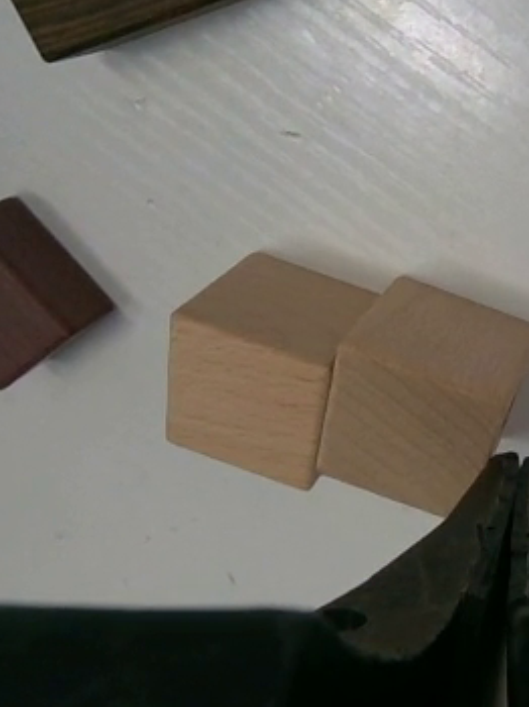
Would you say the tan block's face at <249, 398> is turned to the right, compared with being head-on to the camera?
no
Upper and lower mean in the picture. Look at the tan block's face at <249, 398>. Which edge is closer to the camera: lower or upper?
upper
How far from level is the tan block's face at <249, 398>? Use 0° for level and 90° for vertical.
2 degrees
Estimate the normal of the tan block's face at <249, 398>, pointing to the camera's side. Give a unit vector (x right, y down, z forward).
(-0.45, 0.44, -0.78)
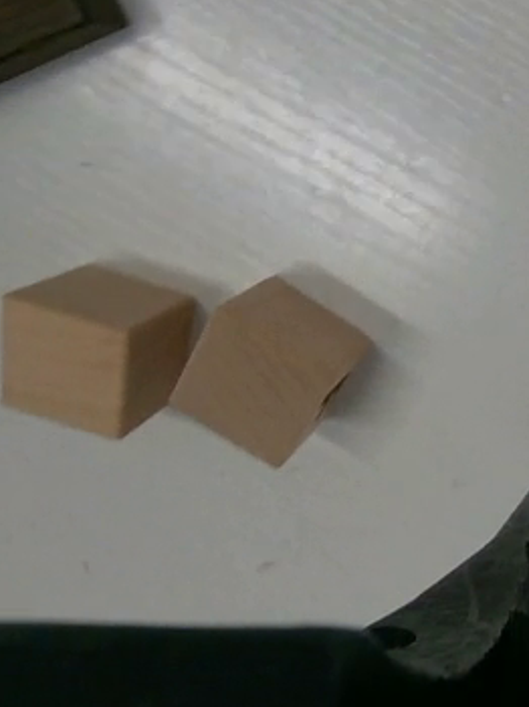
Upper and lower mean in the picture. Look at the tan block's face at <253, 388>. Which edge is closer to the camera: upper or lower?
upper
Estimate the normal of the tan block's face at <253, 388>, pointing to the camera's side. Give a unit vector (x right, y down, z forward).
(-0.41, 0.31, -0.86)
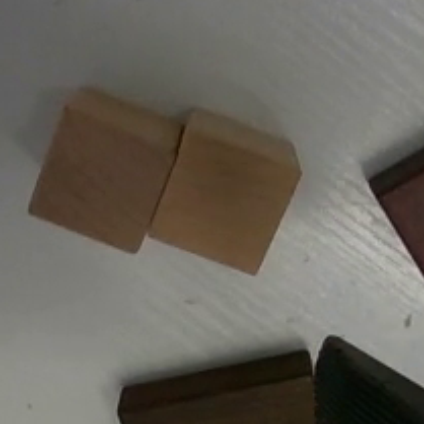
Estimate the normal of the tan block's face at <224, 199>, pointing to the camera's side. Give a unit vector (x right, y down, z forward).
(-0.04, 0.28, -0.96)
